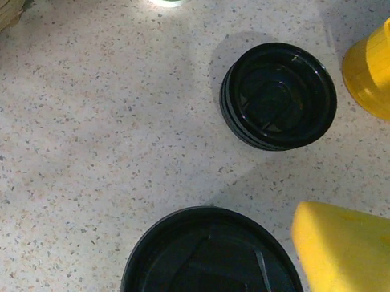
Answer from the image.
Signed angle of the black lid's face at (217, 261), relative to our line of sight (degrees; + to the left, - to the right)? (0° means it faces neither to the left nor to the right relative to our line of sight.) -11
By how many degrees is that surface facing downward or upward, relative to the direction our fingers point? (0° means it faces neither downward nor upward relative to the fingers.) up by 40°
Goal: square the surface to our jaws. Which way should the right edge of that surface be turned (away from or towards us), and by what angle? turn it away from us by 2°
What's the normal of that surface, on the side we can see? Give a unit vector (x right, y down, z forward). x=0.13, y=-0.10, z=-0.99
